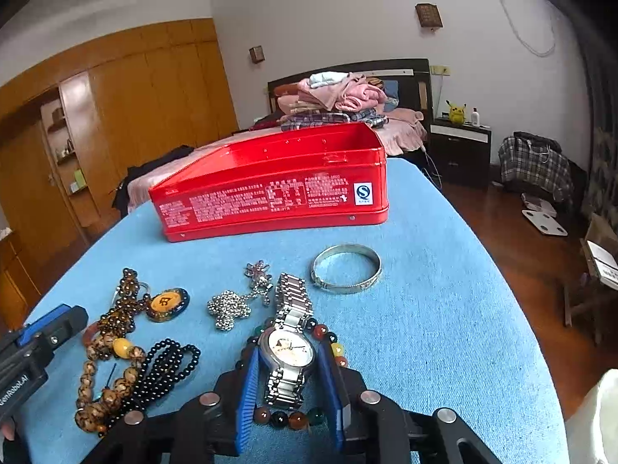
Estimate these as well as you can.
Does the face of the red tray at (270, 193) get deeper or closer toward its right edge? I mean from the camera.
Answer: closer
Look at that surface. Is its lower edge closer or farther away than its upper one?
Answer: farther away
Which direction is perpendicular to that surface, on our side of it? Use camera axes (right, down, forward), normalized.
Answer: [-0.14, 0.48, -0.86]
